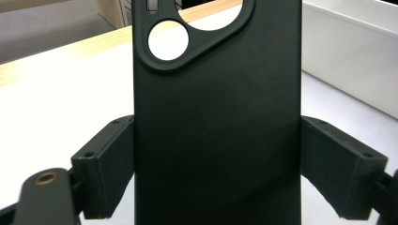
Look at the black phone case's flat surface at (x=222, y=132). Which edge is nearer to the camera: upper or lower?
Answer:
Upper.
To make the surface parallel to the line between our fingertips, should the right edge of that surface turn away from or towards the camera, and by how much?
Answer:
Turn it 1 deg away from the camera.
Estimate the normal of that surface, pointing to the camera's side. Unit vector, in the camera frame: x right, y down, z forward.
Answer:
(-0.02, 0.09, -1.00)
